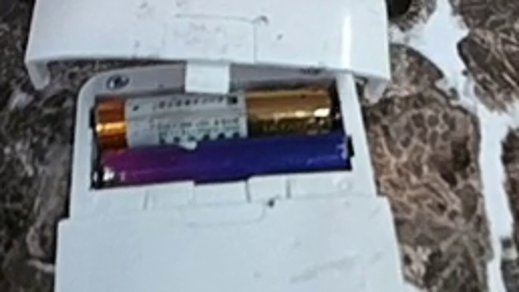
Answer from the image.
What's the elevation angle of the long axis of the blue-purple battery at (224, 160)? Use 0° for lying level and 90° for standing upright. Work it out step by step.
Ends: left (100, 174); right (349, 150)
Axis, right to left (right, down, forward): x=-0.99, y=0.09, z=-0.07
Up: x=0.00, y=-0.59, z=-0.81
Result: 0 degrees
